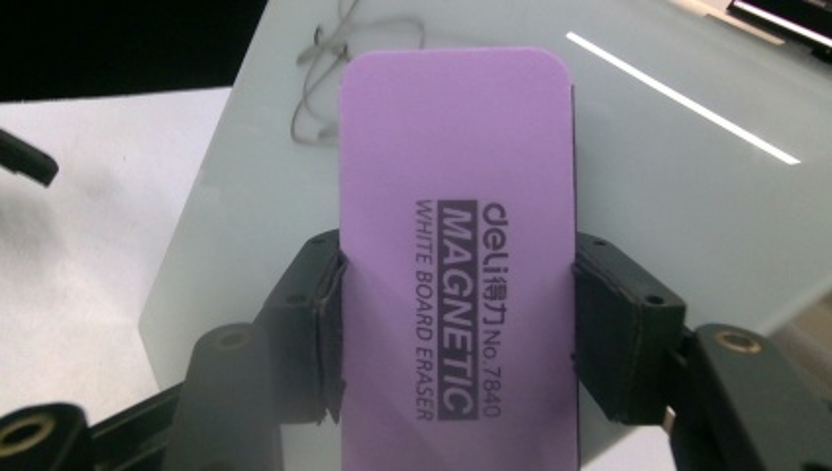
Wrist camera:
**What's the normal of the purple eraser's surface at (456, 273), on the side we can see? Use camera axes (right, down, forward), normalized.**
[-0.09, 0.01, -1.00]

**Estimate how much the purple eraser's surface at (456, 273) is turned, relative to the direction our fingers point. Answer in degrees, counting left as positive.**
6

